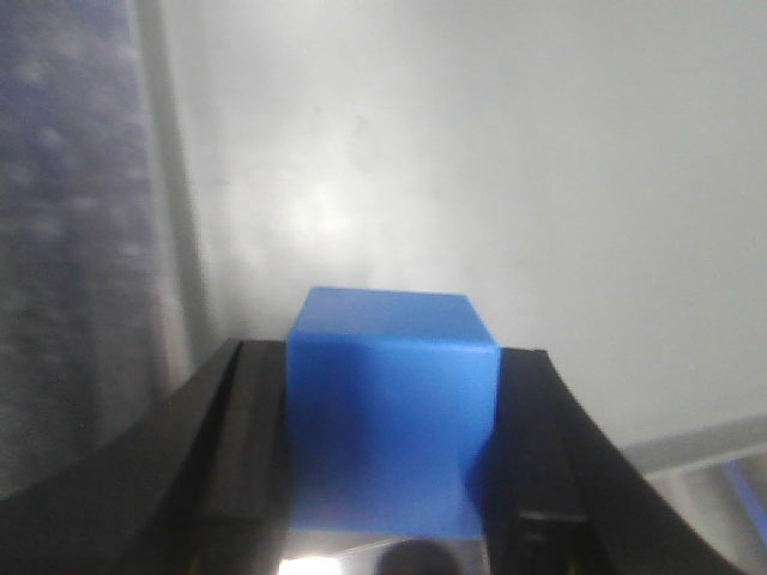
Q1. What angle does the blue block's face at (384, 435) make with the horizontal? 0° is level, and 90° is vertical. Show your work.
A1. Normal (right, down, forward): [-0.06, 0.31, -0.95]
Up: [0.20, 0.00, -0.98]
Result: 23 degrees

